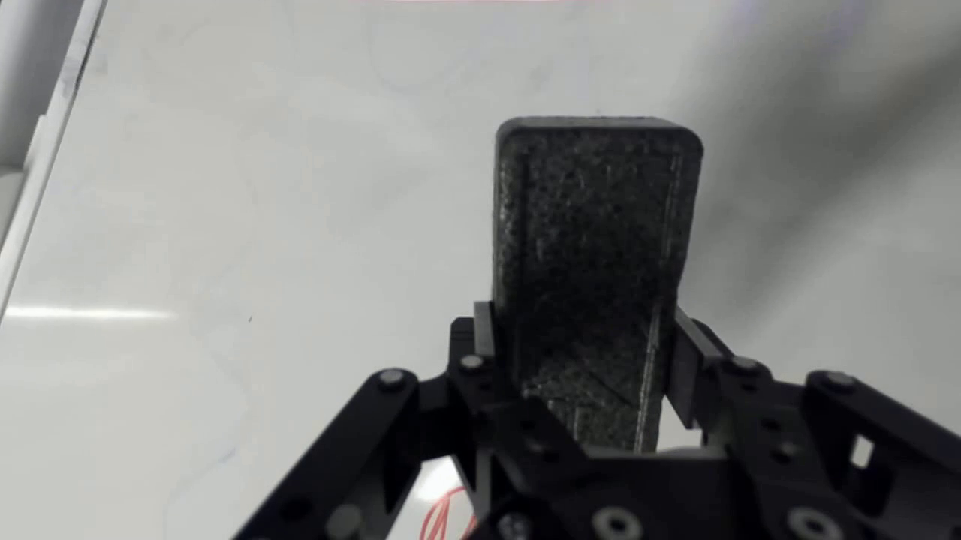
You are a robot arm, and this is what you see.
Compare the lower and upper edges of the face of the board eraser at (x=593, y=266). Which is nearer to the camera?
upper
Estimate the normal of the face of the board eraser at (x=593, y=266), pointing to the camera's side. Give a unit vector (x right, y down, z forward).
x=0.01, y=0.30, z=-0.95
